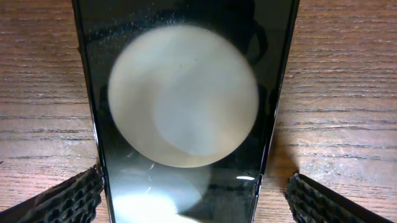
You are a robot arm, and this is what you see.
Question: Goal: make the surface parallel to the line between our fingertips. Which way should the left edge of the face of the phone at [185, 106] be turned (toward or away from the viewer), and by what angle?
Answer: turn it 1 deg toward the viewer

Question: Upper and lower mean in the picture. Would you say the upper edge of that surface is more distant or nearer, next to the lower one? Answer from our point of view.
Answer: nearer

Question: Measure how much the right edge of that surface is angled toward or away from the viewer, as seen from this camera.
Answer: 5 deg toward the viewer

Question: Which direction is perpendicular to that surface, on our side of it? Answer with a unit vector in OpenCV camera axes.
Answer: (-0.02, 0.37, -0.93)

